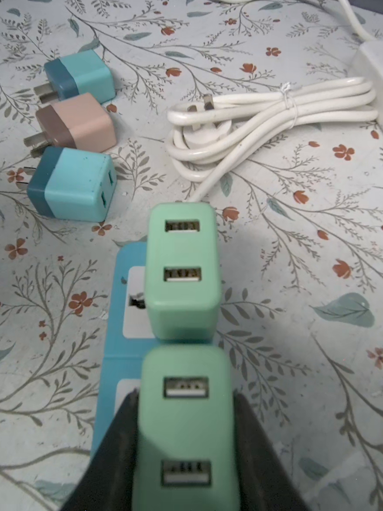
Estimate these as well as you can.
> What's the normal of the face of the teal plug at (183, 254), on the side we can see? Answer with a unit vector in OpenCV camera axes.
x=0.01, y=-0.47, z=-0.88
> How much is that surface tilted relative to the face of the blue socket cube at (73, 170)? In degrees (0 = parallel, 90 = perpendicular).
3 deg
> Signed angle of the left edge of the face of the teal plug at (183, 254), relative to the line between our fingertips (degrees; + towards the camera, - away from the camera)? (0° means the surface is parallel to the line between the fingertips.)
-1
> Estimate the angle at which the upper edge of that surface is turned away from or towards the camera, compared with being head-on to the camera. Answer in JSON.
{"direction": "away", "degrees": 28}
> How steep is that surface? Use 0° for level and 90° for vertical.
1 deg
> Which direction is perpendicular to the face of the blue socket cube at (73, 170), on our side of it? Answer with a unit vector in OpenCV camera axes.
x=0.06, y=-0.47, z=-0.88
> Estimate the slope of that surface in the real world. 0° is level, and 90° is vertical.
3 deg
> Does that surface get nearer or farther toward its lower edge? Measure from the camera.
nearer
